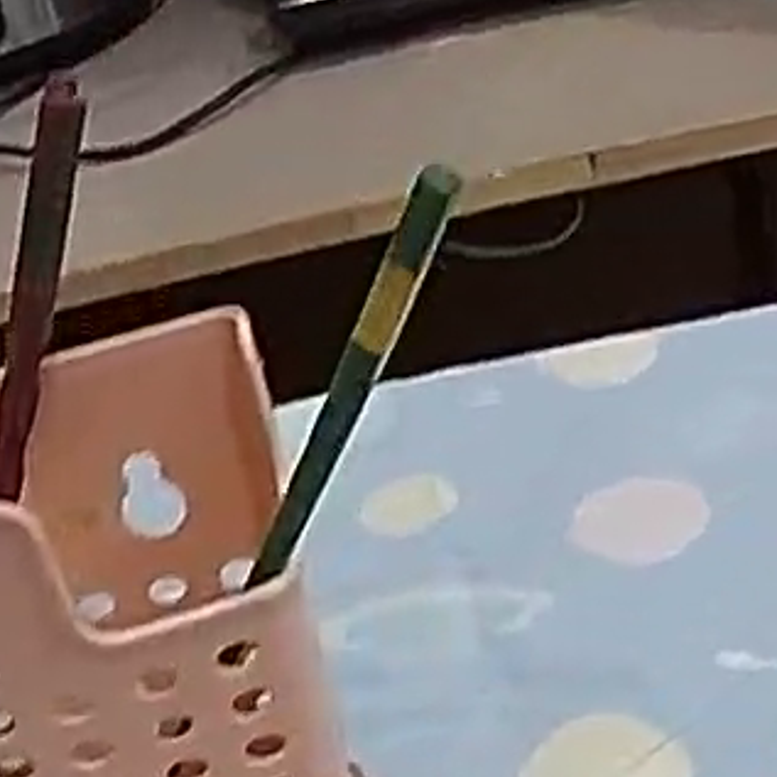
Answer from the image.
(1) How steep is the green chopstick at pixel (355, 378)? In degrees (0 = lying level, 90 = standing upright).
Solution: 56 deg
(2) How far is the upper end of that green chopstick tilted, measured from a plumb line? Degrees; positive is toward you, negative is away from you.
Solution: 20
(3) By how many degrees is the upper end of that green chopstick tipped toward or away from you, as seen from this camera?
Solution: 43 deg toward
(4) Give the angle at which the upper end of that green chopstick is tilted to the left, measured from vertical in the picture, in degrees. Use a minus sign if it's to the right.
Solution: -24
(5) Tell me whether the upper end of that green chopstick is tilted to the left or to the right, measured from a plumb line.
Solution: right
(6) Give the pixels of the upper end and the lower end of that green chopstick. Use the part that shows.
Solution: (446, 165) and (258, 589)
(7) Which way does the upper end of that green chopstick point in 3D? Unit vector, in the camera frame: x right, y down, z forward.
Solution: (0.33, -0.68, -0.66)
